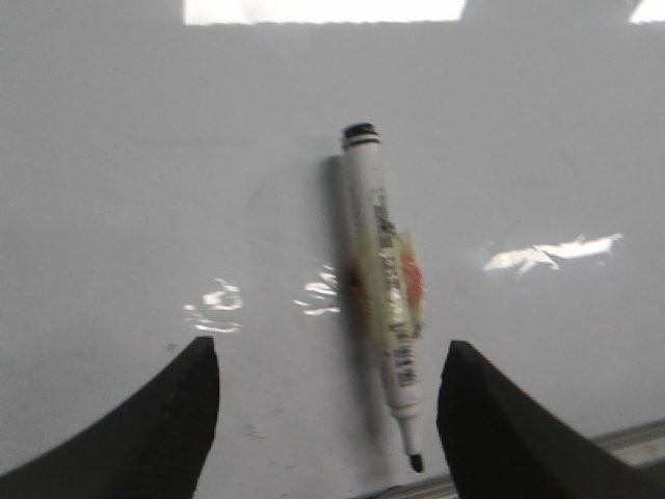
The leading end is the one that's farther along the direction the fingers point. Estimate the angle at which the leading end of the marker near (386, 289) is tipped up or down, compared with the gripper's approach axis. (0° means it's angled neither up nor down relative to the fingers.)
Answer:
Up by 65 degrees.
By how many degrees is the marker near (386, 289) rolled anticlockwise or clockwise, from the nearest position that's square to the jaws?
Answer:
Anticlockwise by 12 degrees.
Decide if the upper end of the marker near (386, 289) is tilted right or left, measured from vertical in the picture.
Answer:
Left.
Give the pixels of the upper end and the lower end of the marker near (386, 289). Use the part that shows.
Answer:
(358, 124) and (418, 471)
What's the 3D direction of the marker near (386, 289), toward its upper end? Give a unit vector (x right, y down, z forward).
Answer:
x=-0.16, y=-0.99, z=0.04
